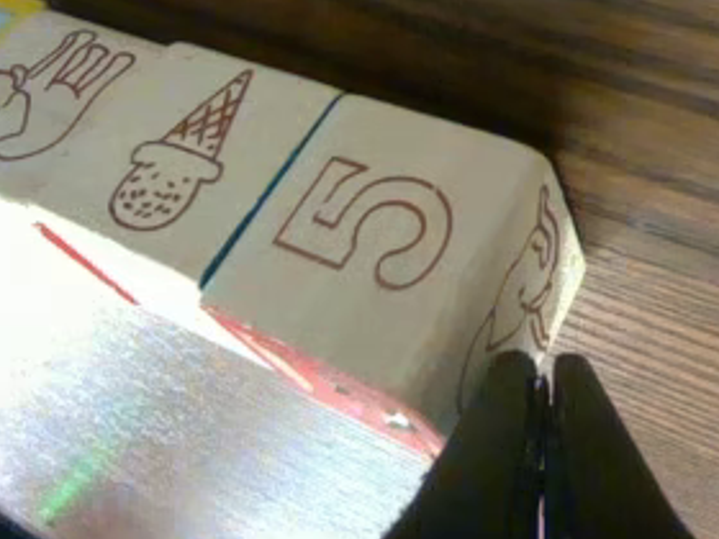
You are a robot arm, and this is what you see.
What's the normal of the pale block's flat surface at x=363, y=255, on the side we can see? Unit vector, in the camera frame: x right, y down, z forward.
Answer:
[-0.32, -0.43, -0.84]
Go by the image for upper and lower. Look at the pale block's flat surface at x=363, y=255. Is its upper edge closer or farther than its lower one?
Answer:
Farther.
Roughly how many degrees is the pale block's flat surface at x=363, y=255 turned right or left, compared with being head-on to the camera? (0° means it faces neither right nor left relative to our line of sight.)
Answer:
21° left.
